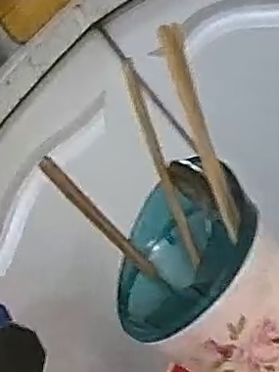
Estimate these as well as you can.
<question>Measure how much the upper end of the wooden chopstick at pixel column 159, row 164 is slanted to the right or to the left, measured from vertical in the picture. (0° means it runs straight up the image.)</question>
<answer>Left by 20°.</answer>
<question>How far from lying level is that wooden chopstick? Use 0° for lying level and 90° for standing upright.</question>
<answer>61°.</answer>
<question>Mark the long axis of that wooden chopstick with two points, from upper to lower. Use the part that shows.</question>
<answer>column 126, row 61 and column 199, row 265</answer>
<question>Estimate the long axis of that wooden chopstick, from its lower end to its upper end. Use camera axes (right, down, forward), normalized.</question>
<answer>x=-0.37, y=-0.93, z=-0.01</answer>
